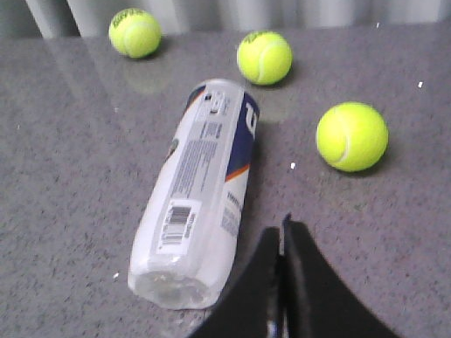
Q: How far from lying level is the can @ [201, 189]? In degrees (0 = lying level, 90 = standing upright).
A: 2°
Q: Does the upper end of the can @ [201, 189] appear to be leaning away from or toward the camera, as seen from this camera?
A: Away from the camera
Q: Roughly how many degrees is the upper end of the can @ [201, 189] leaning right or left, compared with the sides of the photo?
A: Right by 14°
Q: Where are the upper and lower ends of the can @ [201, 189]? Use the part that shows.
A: [227, 80] and [172, 309]
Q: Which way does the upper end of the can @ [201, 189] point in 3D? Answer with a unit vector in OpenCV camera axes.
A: x=0.14, y=-0.74, z=0.66
